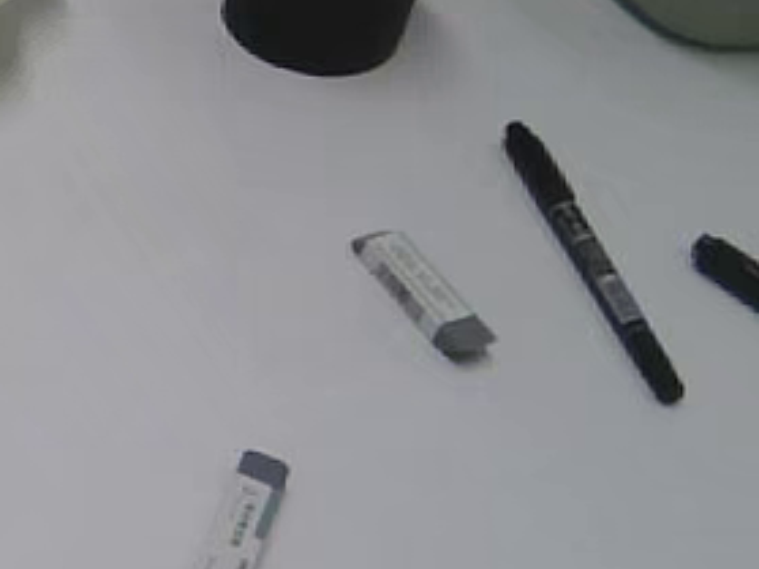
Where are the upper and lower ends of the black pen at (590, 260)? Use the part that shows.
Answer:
(508, 124) and (676, 401)
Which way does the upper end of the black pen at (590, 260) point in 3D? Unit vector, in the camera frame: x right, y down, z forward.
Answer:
(-0.31, -0.72, 0.61)
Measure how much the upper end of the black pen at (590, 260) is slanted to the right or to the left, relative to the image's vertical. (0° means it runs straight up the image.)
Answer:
left by 31°
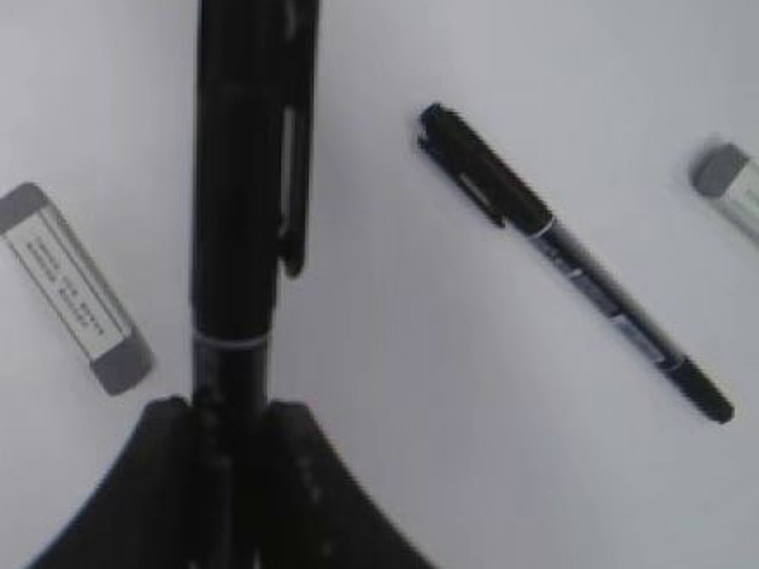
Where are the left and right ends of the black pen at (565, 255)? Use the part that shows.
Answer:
(422, 113) and (730, 418)
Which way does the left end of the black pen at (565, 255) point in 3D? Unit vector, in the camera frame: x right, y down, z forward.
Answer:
(-0.68, -0.64, -0.36)
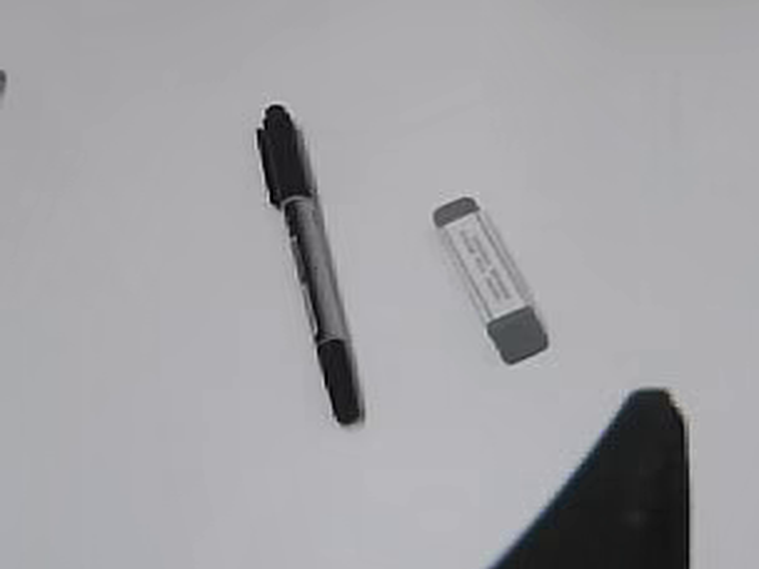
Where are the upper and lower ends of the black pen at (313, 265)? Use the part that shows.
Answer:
(272, 106) and (353, 423)
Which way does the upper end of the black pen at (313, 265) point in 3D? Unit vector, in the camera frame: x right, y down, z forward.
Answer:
(-0.21, -0.74, 0.64)
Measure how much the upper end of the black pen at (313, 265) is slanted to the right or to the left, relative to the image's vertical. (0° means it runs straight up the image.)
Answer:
left by 14°
